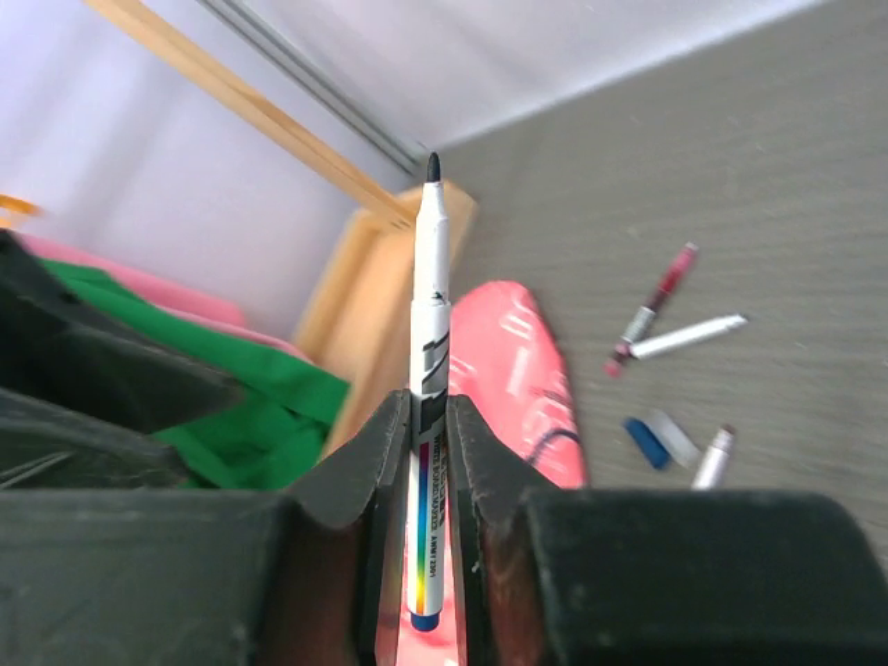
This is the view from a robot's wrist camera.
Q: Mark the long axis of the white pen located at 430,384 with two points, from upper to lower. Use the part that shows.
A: 433,153 and 426,630
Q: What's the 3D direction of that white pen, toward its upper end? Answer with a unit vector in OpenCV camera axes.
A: (0.02, -0.97, -0.22)
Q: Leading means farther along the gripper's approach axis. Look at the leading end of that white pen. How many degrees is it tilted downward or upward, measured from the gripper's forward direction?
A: 53° upward.
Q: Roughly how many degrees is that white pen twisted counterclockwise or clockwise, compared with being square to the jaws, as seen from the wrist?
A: 1° clockwise.
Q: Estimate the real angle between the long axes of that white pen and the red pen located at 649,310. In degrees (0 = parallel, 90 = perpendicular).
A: 36°.
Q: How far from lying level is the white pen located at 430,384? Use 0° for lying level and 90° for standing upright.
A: 34°.
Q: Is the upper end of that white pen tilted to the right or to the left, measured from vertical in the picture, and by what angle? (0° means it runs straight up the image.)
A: 1° to the right.
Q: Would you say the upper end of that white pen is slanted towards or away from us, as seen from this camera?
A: Towards us.
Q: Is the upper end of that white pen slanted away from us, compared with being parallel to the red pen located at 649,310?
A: Nope.
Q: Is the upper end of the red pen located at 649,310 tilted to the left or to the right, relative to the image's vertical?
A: To the right.
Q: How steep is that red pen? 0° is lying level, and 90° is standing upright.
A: 1°.
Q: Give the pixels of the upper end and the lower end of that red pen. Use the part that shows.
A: 695,244 and 606,373
